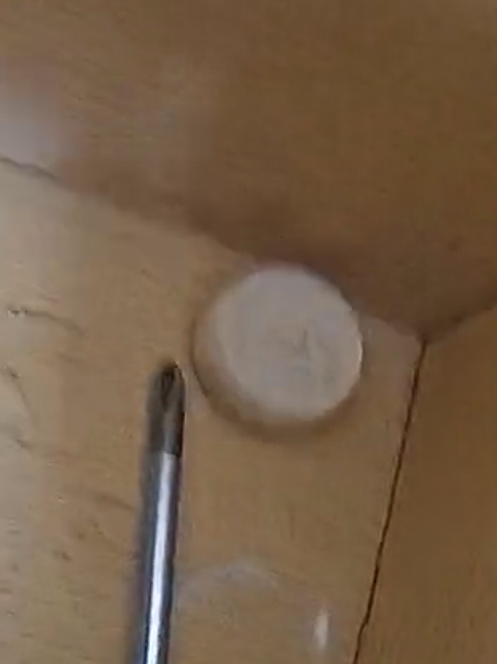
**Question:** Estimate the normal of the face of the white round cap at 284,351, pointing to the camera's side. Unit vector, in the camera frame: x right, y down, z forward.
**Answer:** x=0.39, y=-0.25, z=-0.89

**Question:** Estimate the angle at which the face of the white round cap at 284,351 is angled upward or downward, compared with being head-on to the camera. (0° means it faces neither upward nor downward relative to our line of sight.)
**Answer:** 15° up.

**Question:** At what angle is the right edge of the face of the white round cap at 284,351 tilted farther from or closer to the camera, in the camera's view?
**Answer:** 25° farther.

